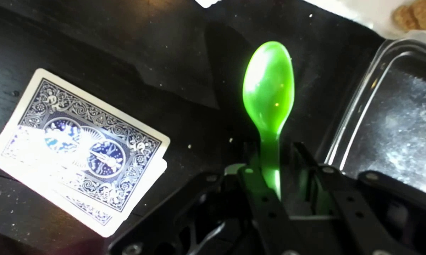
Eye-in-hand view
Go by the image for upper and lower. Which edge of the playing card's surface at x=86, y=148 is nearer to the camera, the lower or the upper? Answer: Upper
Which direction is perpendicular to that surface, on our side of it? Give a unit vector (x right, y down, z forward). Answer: [0.04, 0.11, -0.99]
